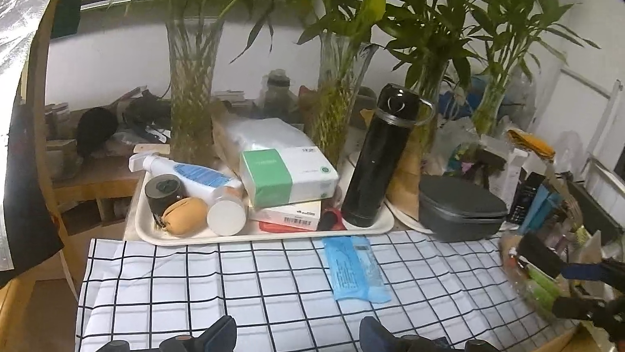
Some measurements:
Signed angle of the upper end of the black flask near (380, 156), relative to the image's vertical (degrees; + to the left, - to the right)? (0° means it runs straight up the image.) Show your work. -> Ends: upper (404, 87); lower (353, 225)
Result: -20
